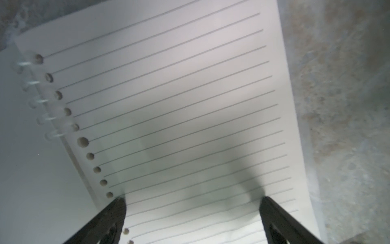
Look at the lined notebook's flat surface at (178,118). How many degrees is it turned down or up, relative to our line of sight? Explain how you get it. Normal (right, down, forward): (-0.02, 0.21, -0.98)
Result: Down by 11°
